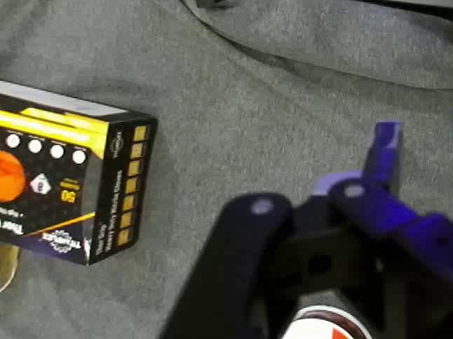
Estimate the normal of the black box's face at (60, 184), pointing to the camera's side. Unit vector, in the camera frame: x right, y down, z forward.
x=-0.46, y=0.19, z=-0.87
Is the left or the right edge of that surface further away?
Left.
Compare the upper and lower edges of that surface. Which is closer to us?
Upper.
